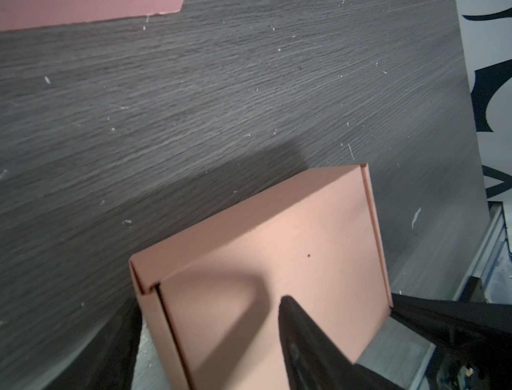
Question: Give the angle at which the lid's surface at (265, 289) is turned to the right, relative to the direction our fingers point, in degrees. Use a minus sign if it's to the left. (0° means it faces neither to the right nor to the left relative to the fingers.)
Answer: 31

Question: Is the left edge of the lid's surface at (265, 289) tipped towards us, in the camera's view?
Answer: yes

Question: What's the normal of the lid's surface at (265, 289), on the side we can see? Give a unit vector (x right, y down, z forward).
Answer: [0.65, 0.00, -0.76]

